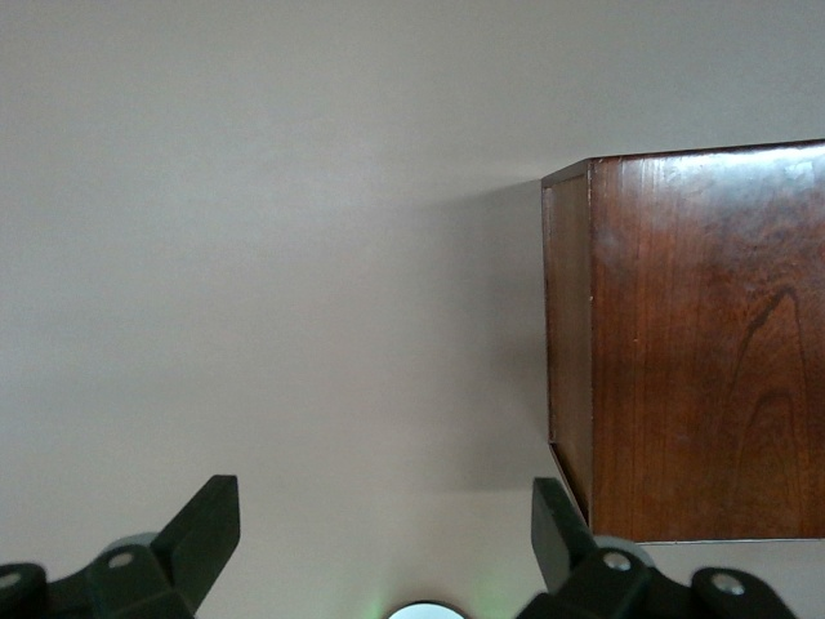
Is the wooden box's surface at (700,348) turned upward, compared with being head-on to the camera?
no
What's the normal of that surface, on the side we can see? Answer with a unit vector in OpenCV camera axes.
x=-0.08, y=0.17, z=-0.98
